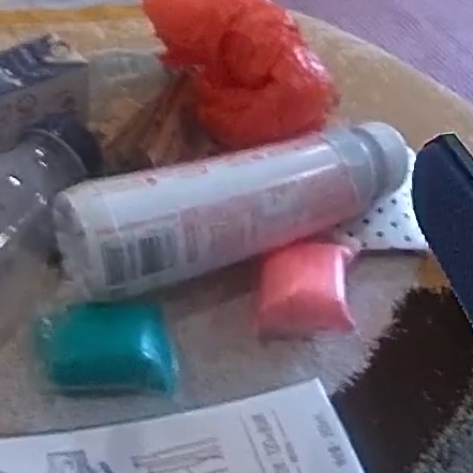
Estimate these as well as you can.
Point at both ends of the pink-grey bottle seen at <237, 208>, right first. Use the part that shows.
<413, 148> and <58, 255>

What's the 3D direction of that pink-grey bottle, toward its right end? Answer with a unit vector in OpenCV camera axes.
[0.84, -0.27, 0.47]

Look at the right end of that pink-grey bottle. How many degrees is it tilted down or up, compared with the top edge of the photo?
17 degrees up

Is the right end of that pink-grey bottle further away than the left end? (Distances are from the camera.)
yep

